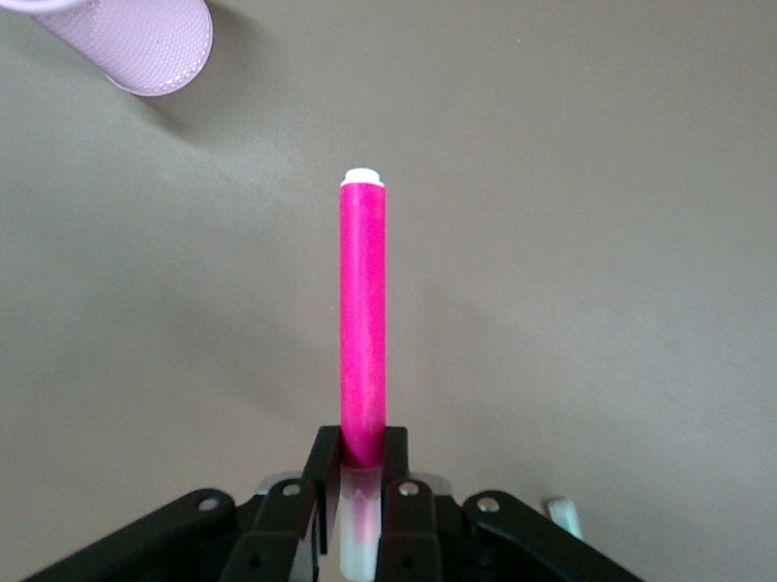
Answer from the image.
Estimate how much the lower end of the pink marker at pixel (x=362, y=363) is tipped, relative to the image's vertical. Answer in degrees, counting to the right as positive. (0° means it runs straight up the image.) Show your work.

Ends: lower (x=361, y=581); upper (x=363, y=169)
Result: 0

